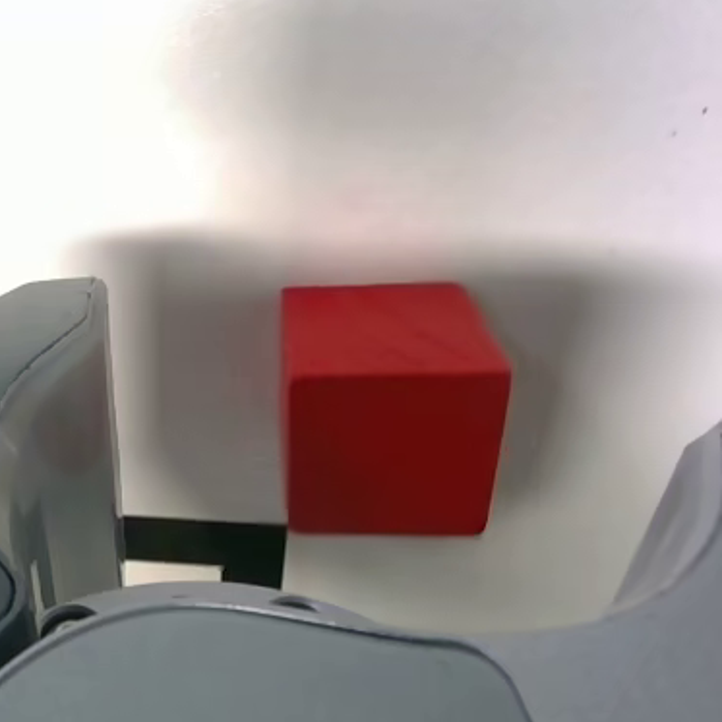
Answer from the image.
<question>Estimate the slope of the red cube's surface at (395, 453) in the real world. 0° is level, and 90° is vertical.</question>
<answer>2 degrees</answer>
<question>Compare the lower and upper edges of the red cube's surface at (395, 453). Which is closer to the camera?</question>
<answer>upper</answer>
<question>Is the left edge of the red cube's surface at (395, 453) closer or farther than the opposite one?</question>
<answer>closer</answer>
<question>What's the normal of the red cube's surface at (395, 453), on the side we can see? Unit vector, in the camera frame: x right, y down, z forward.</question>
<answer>(0.16, 0.51, -0.85)</answer>
